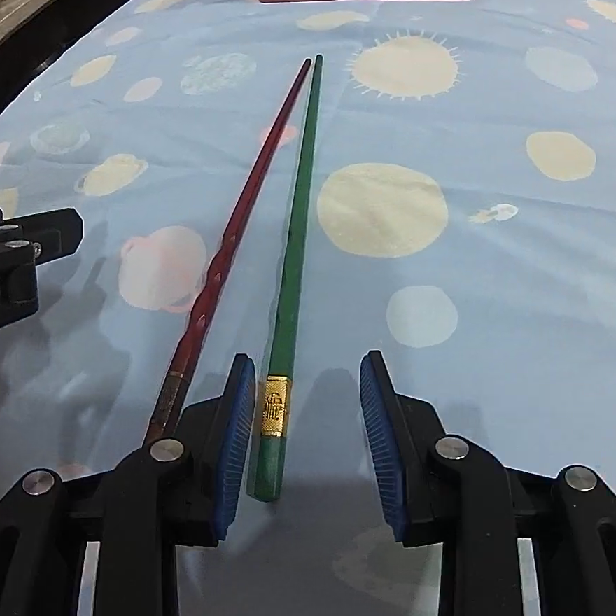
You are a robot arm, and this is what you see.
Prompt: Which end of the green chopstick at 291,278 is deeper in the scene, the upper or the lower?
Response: The upper end.

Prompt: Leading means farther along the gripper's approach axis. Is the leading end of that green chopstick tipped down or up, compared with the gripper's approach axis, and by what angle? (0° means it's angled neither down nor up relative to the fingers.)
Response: Up by 40 degrees.

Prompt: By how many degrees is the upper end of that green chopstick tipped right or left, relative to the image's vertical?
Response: Right by 7 degrees.

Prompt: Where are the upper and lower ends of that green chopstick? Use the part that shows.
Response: 319,55 and 265,501

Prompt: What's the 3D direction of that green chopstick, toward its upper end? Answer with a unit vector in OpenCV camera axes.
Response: [0.08, -0.87, 0.48]

